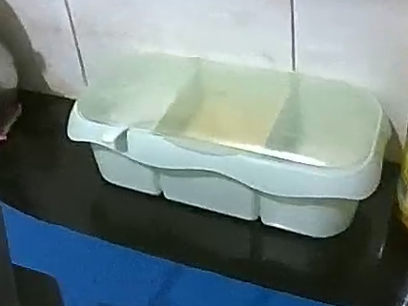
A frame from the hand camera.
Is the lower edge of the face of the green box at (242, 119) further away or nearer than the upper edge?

Nearer

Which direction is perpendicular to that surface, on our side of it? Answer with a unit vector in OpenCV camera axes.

[-0.06, -0.74, -0.67]

